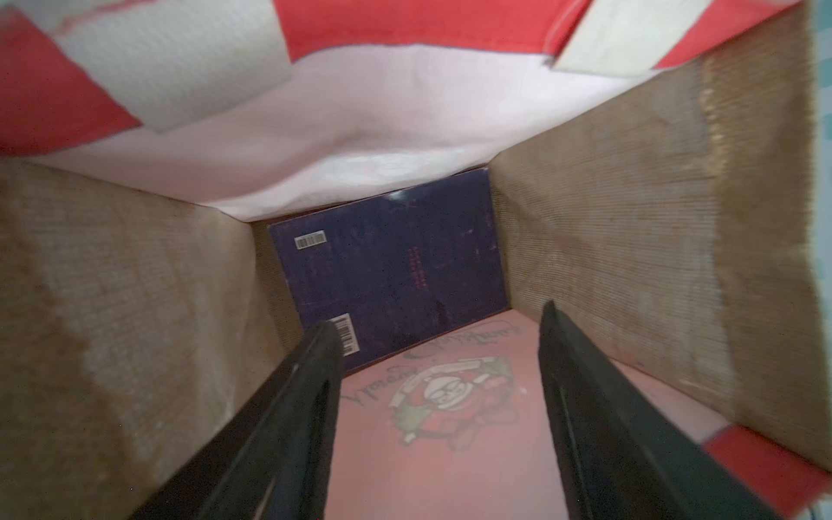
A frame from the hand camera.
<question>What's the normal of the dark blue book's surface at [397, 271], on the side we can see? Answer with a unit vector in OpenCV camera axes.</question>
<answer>x=0.31, y=0.22, z=-0.92</answer>
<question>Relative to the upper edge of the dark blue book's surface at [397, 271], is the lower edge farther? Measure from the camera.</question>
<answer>Yes.</answer>
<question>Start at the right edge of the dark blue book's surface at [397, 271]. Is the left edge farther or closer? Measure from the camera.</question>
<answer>Closer.</answer>
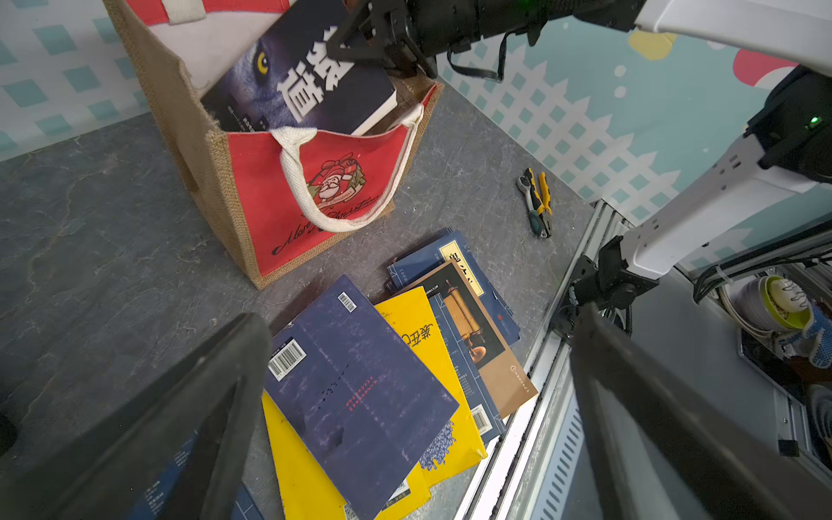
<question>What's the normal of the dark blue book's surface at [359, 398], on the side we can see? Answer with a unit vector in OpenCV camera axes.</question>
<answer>x=0.09, y=-0.41, z=-0.91</answer>
